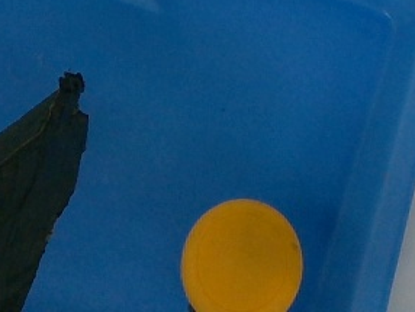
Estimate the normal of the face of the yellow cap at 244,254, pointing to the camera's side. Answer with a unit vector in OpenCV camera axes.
[-0.02, -0.26, -0.97]

